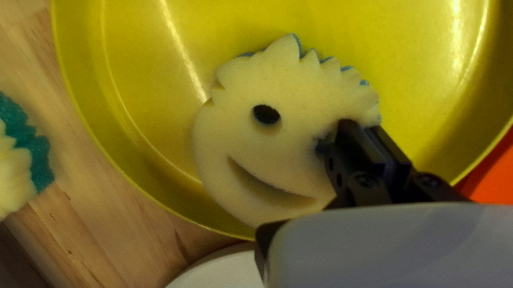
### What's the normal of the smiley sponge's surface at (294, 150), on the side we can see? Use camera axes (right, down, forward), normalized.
(-0.19, 0.35, -0.92)

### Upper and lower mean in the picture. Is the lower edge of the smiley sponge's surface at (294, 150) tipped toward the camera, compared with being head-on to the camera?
no

